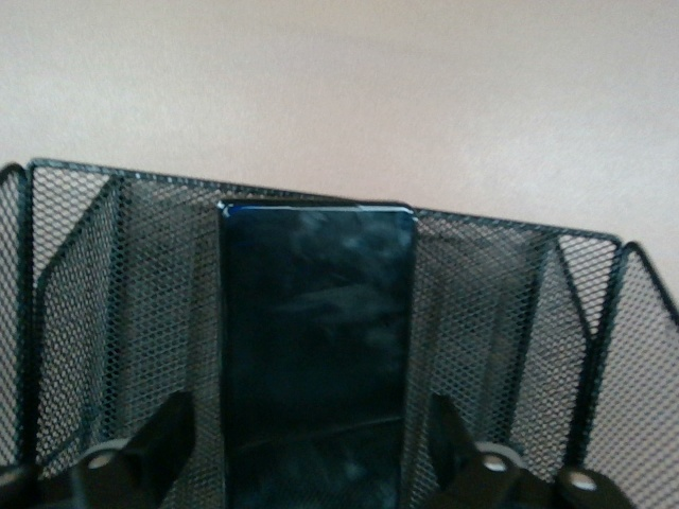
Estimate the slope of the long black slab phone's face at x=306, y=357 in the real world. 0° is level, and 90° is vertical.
9 degrees.
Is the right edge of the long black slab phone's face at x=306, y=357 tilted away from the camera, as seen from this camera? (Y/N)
Y
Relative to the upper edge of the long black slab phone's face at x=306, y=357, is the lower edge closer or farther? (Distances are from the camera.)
Farther.
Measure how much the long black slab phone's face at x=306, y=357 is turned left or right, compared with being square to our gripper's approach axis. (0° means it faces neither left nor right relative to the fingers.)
12 degrees right.
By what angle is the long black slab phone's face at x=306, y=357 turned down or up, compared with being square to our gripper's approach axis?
1 degree down.
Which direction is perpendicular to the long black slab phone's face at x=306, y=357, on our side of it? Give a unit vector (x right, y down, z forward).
[0.21, 0.12, -0.97]
